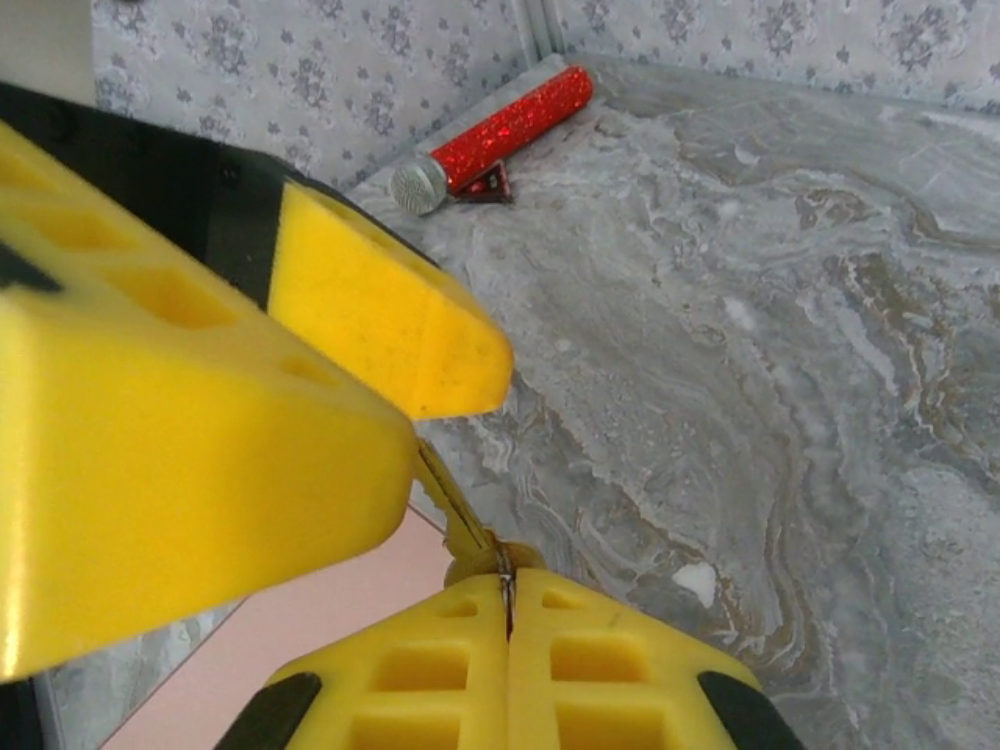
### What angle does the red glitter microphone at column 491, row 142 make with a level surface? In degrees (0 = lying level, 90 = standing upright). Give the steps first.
Ends: right column 590, row 79; left column 396, row 202
Axis, left to right (right, down, forward): x=0.76, y=-0.59, z=0.27
Up: x=-0.28, y=-0.64, z=-0.72
Result: 2°

